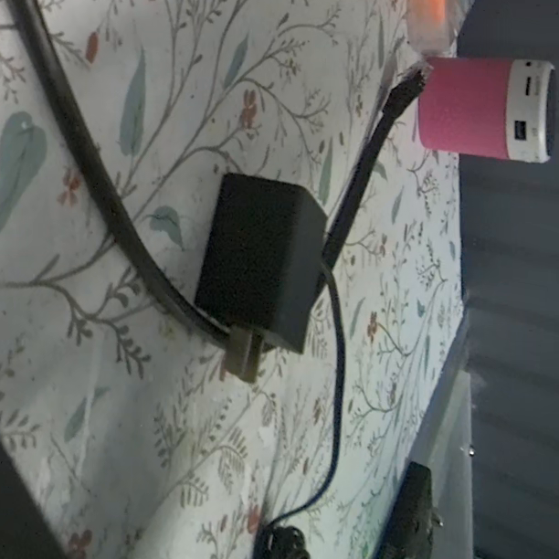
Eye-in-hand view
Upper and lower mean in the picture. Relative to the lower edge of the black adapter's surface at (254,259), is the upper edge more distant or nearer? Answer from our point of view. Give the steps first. Normal (right, down, forward): (-0.20, -0.21, -0.96)
Result: More distant
